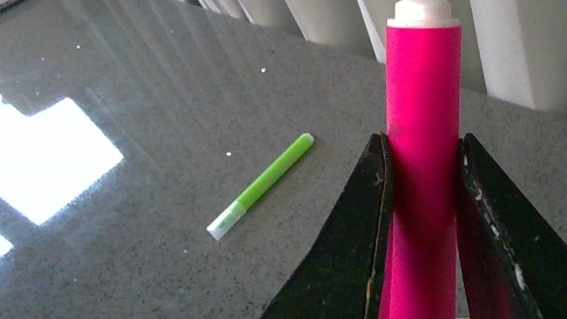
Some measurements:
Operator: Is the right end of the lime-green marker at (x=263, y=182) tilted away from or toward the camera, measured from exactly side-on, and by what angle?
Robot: away by 10°
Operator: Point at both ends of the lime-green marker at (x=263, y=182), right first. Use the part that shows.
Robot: (x=311, y=135) and (x=211, y=235)
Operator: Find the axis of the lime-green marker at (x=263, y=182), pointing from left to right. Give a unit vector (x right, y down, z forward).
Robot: x=0.70, y=-0.68, z=0.23
